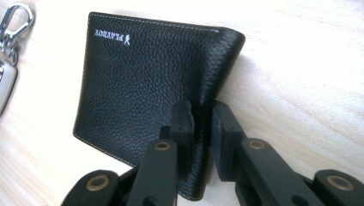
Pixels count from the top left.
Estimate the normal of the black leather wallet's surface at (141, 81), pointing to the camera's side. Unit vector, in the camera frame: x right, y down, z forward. x=-0.36, y=0.08, z=-0.93
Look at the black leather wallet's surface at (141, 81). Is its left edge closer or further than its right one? further
